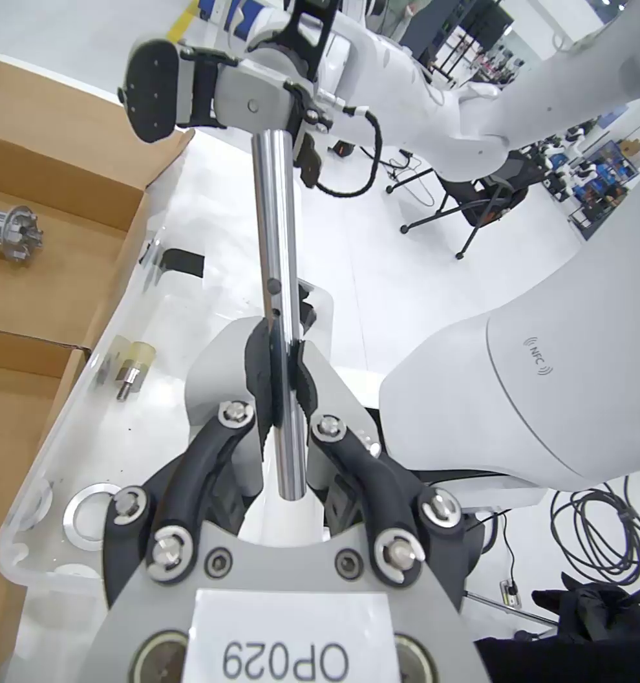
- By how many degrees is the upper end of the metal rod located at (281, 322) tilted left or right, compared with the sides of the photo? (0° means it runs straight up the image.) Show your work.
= Ends: upper (270, 130); lower (292, 500)
Result: Left by 3 degrees
